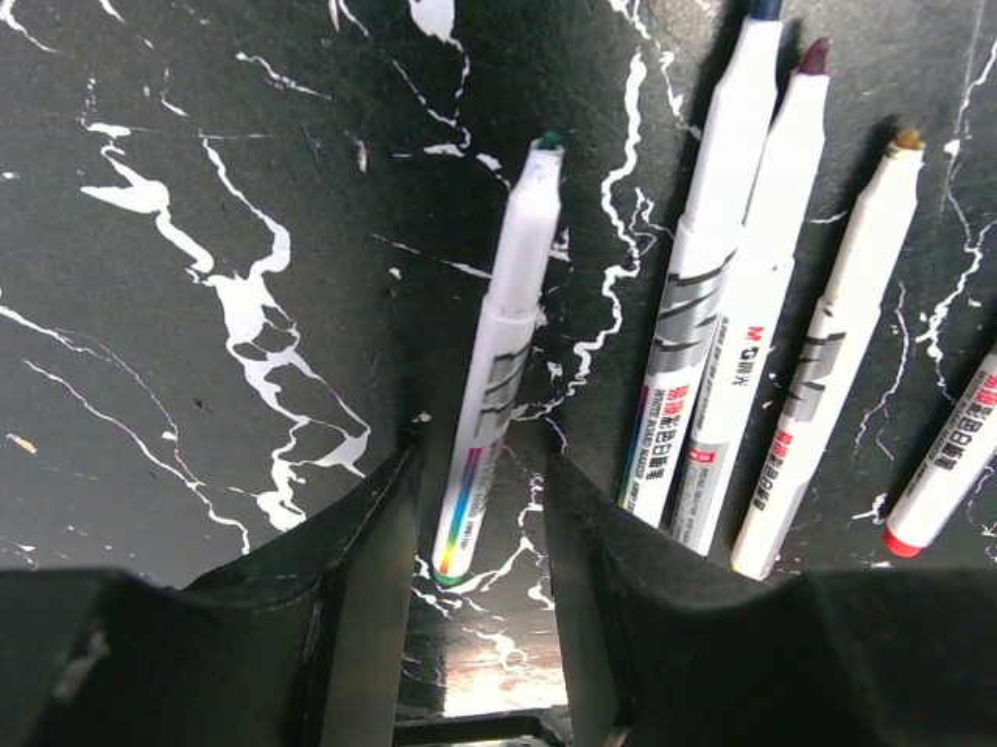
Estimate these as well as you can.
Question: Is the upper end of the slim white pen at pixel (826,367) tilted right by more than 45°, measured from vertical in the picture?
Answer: no

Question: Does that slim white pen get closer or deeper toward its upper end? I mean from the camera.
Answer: closer

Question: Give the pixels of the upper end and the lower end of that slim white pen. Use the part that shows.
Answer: (916,131) and (746,575)

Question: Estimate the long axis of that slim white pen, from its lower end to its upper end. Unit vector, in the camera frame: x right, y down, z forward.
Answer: x=-0.08, y=-0.74, z=-0.67

